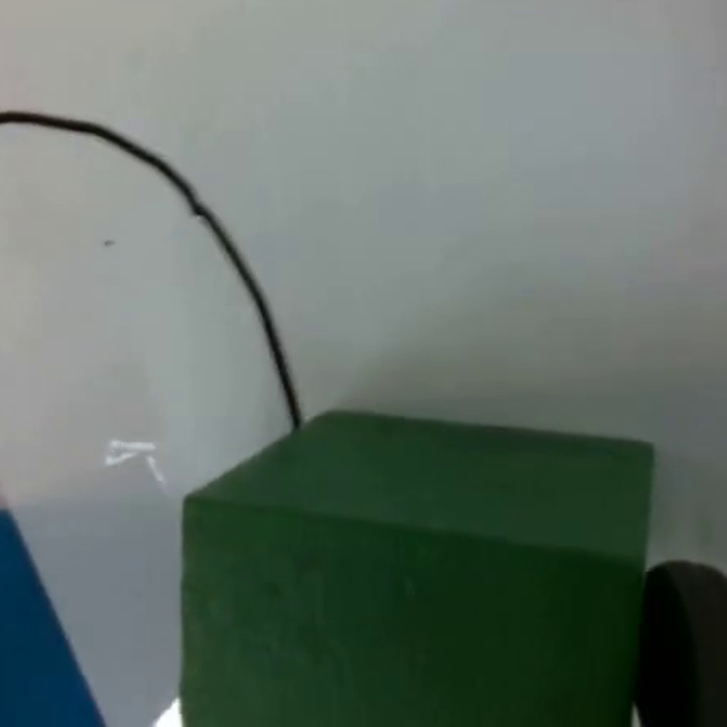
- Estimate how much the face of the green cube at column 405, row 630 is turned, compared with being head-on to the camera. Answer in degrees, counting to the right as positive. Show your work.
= Normal (right, down, forward): (-0.31, 0.07, -0.95)
Result: -17
